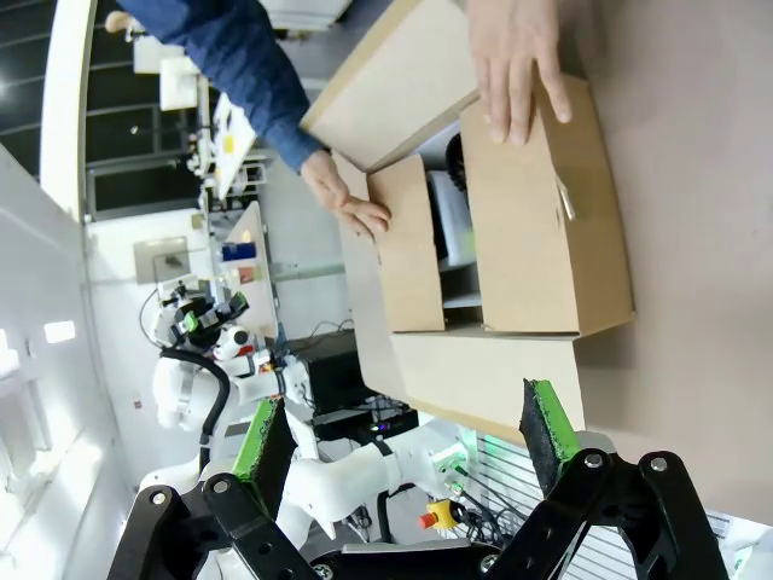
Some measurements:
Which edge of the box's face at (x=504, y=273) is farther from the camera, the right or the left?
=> The left edge
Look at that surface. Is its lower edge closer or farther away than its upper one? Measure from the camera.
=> Farther away
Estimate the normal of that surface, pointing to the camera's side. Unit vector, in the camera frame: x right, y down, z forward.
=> [-0.89, 0.13, -0.43]
